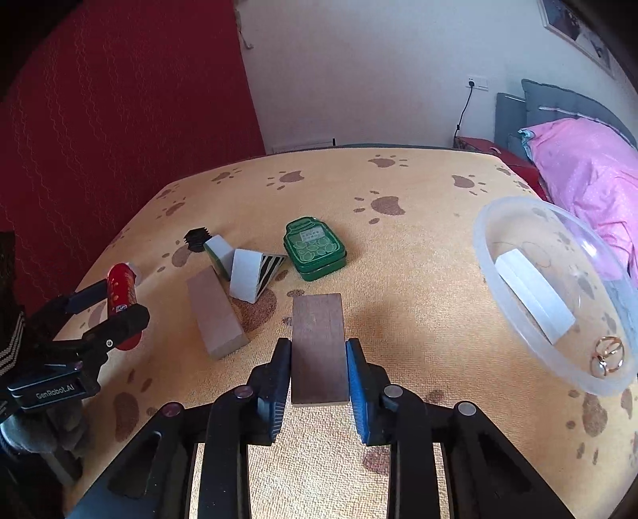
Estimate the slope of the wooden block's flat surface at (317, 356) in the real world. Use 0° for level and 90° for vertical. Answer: 8°
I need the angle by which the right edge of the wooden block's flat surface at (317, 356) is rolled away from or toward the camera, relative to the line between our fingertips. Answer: Toward the camera by 1°
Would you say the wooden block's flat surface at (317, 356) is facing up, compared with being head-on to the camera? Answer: Yes
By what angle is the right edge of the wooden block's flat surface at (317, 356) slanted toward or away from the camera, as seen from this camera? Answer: Toward the camera by 1°
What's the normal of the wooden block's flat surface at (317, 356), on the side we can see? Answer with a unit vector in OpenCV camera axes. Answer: (-0.01, -0.70, -0.71)
